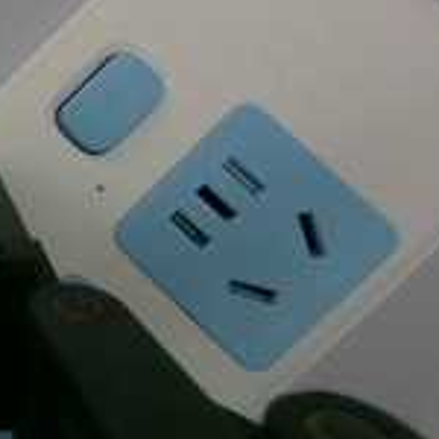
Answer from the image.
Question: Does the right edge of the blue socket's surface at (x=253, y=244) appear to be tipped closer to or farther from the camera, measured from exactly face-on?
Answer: Farther.

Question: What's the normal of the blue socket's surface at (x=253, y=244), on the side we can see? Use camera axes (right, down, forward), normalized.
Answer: [0.34, 0.01, -0.94]

